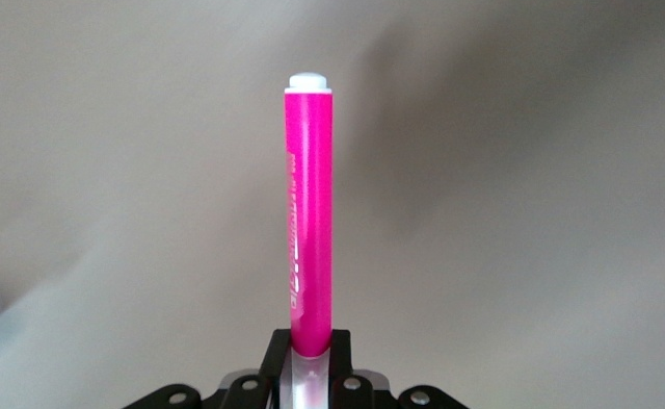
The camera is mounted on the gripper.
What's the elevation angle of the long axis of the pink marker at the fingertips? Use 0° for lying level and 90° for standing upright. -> 14°
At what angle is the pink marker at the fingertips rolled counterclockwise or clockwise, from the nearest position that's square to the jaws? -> clockwise by 2°
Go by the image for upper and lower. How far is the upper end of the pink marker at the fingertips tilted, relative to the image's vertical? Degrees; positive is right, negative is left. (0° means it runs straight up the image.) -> 0
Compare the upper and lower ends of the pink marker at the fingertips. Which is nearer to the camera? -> upper
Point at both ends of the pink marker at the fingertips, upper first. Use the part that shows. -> (308, 73) and (310, 357)
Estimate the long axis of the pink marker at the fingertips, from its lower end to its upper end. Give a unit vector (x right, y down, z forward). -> [0.01, -0.96, -0.28]
